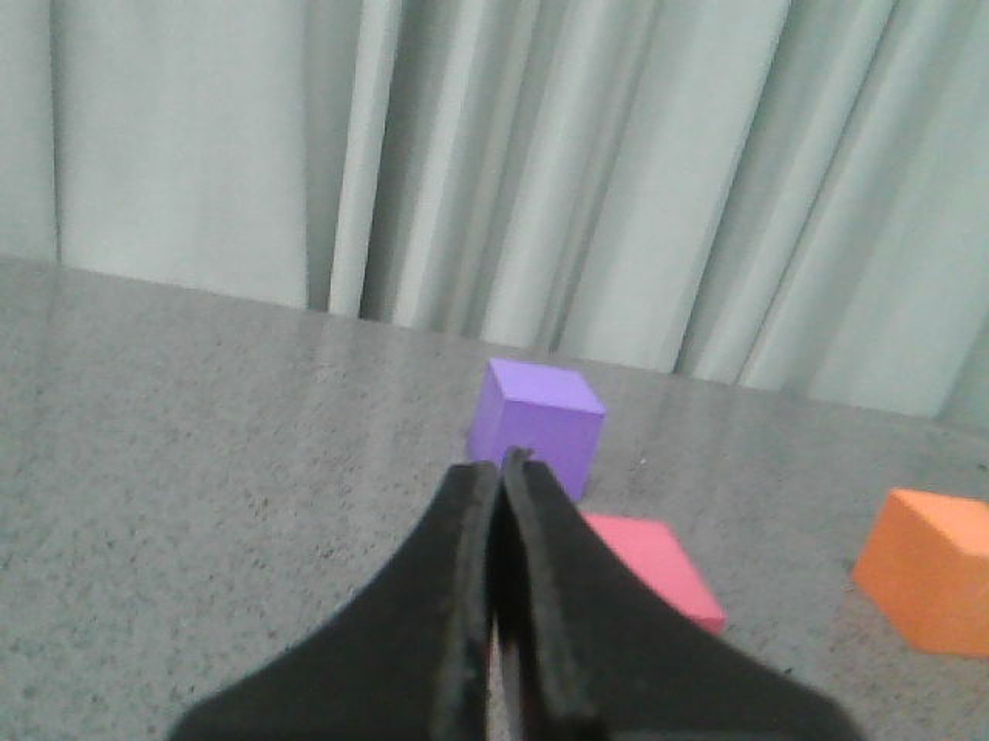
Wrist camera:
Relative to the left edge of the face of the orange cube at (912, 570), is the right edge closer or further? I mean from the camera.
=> closer
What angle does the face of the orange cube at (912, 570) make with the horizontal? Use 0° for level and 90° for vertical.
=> 90°
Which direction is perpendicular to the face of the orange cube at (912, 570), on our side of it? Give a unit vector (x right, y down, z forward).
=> [-0.96, -0.16, -0.21]
